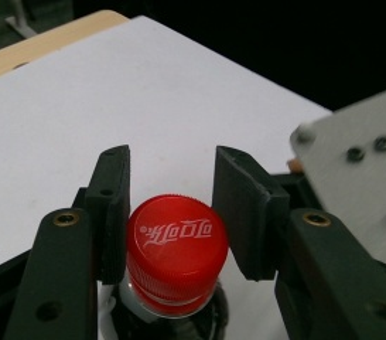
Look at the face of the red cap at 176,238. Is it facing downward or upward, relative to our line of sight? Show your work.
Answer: Normal (right, down, forward): x=0.13, y=-0.70, z=-0.70
Result: upward
